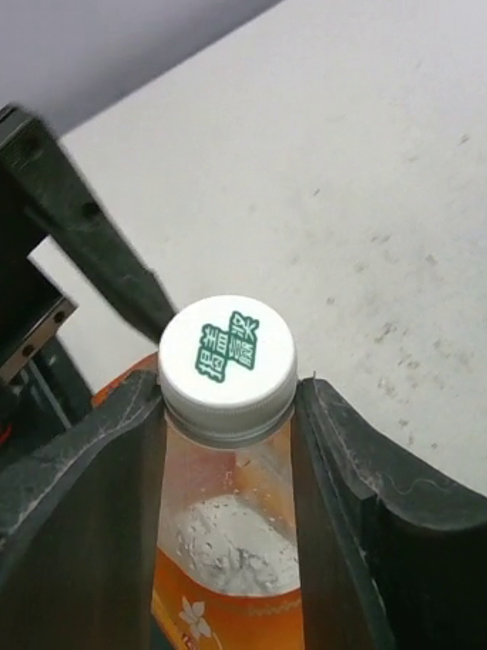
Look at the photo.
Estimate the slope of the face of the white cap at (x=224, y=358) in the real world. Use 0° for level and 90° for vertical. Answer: 16°
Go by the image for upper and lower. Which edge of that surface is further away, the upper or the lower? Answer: Upper
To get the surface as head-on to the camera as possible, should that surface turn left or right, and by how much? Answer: Turn it right by 3°
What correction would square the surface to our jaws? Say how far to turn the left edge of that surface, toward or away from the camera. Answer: Turn it toward the camera by 2°
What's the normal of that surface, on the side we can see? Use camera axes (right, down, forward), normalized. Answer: x=-0.02, y=-0.61, z=-0.79
